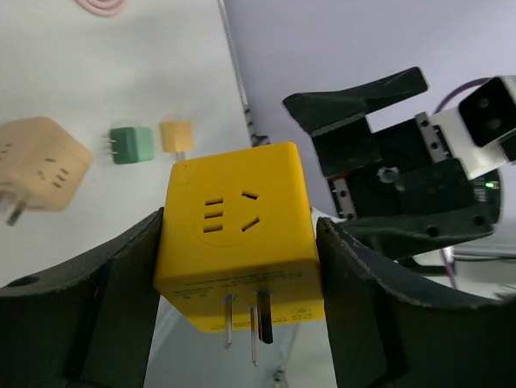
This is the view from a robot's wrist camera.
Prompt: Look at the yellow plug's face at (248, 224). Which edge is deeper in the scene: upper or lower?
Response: Upper

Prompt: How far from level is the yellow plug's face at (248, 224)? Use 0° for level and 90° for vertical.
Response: 80 degrees

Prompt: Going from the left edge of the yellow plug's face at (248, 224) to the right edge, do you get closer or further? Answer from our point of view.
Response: Closer

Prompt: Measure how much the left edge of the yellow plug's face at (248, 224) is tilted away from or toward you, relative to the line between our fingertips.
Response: 9 degrees away

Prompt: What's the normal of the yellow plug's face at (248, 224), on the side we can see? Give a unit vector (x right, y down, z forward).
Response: (-0.16, -0.61, -0.78)

